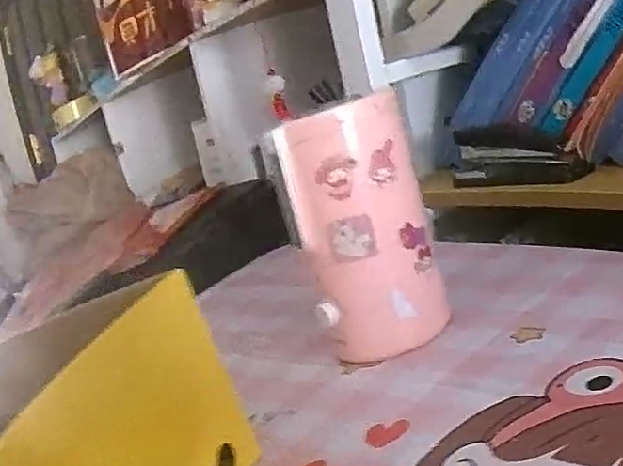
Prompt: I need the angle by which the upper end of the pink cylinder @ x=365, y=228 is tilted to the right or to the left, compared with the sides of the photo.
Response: Left by 16 degrees

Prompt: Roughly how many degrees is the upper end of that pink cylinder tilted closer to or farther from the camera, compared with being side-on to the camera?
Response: Closer by 13 degrees

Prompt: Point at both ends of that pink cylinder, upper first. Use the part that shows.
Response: x=332, y=105 and x=404, y=351

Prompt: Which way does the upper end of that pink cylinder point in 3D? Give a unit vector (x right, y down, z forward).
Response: [-0.34, -0.92, -0.20]

